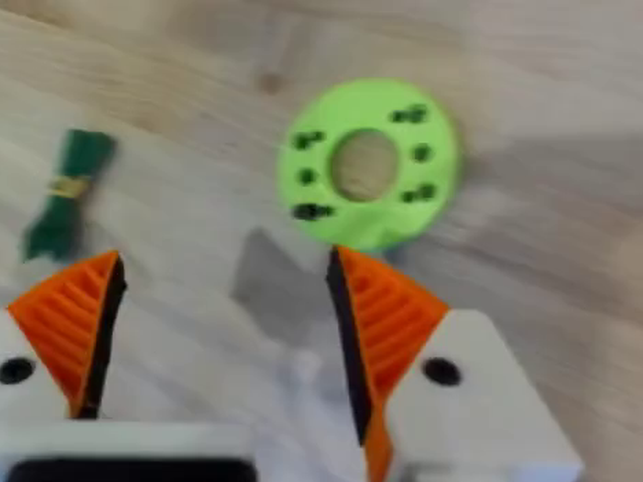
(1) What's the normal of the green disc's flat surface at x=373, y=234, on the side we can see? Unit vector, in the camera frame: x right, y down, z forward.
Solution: x=-0.25, y=0.09, z=-0.97
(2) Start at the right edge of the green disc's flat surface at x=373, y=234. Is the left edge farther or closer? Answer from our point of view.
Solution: Farther.
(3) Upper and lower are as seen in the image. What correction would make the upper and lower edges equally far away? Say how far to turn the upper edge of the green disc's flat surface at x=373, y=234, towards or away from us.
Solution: Turn it 4 degrees away from us.
